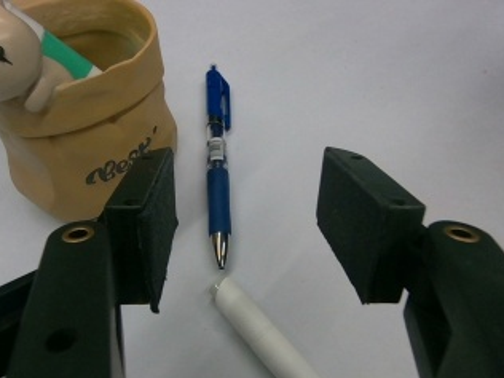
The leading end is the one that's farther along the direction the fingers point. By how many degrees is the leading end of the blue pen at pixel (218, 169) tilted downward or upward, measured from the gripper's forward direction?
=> 37° up
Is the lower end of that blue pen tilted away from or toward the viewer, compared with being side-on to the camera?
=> Toward
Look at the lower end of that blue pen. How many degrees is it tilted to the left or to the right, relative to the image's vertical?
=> 1° right
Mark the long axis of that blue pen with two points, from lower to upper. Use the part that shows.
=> (219, 268) and (217, 66)
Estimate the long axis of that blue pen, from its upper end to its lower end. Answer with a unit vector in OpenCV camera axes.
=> x=0.06, y=0.81, z=-0.58
